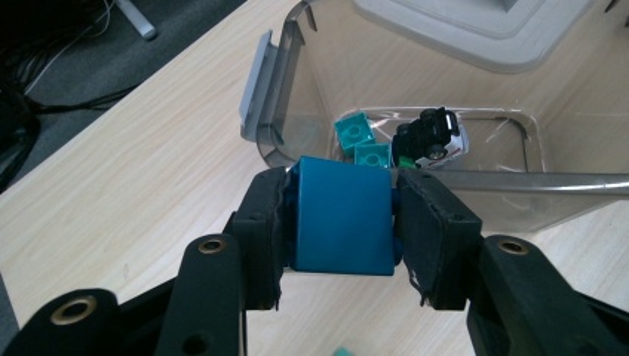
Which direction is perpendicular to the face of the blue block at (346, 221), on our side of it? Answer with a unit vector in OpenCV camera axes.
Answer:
x=0.14, y=-0.26, z=-0.96
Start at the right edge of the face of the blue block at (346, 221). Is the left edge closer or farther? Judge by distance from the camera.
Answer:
closer
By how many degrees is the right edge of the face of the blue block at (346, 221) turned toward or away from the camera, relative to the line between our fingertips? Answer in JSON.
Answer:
{"direction": "away", "degrees": 8}
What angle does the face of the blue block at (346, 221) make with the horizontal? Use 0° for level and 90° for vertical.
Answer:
22°
